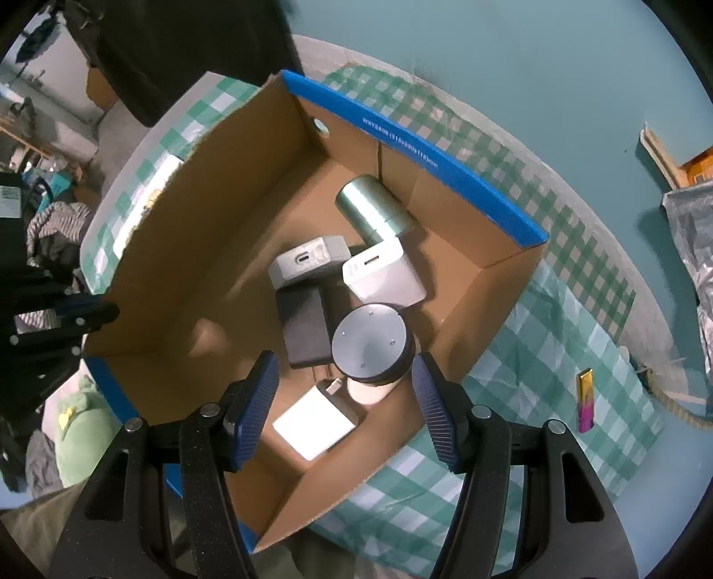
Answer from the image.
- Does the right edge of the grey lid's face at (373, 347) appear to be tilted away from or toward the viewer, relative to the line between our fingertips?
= Toward the viewer
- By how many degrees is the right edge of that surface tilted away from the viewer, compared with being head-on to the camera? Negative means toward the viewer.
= -22
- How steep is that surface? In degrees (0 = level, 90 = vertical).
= 33°
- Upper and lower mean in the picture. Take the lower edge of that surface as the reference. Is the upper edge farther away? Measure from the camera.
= Yes
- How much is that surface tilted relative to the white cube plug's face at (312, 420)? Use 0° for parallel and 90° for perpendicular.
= 25°
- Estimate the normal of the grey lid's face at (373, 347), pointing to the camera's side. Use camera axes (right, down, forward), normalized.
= [-0.41, -0.49, -0.77]
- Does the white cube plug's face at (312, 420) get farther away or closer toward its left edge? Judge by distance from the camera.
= Farther away
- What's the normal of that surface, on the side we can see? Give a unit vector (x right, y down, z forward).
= [-0.16, -0.20, -0.97]
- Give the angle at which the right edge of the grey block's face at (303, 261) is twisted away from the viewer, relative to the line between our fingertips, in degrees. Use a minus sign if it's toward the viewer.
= -6
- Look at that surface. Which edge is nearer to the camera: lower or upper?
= The lower edge
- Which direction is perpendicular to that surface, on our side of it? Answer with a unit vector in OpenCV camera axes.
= [-0.05, -0.08, -1.00]
